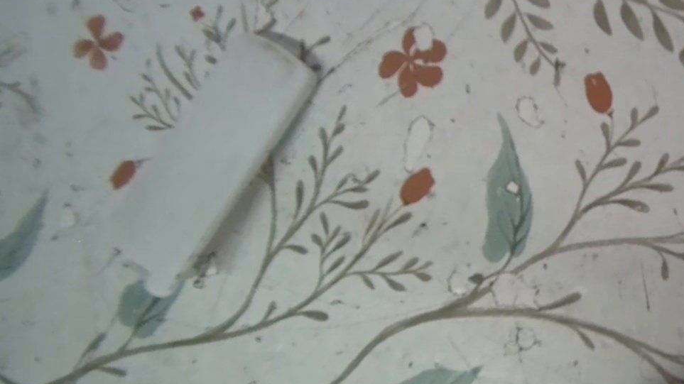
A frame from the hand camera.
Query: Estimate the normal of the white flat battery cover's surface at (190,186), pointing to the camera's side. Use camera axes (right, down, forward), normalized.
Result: [-0.63, -0.29, -0.72]
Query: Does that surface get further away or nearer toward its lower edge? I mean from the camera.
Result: Nearer.
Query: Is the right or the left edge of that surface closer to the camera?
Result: Right.
